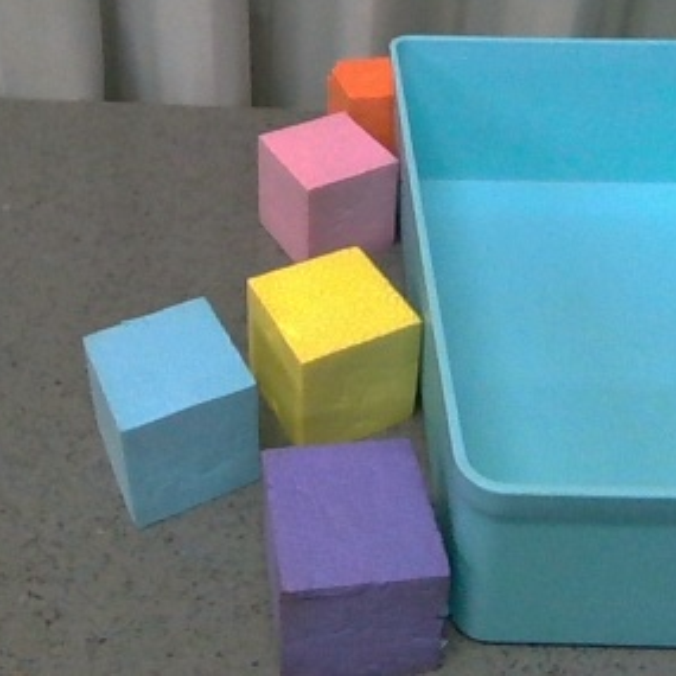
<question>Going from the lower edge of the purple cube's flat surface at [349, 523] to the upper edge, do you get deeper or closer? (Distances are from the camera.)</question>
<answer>Deeper</answer>
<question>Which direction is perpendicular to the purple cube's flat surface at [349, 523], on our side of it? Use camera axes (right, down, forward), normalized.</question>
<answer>(0.04, -0.73, -0.68)</answer>
